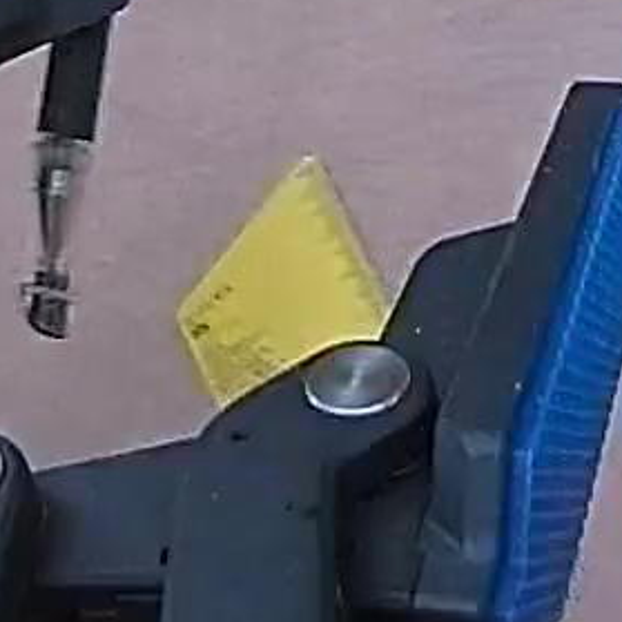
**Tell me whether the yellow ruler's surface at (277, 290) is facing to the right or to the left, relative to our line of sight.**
To the left

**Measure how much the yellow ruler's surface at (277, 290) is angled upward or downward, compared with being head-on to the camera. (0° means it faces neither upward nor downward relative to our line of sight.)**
Upward by 11 degrees

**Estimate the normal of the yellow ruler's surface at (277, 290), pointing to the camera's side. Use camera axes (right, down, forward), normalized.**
(-0.68, -0.12, -0.72)

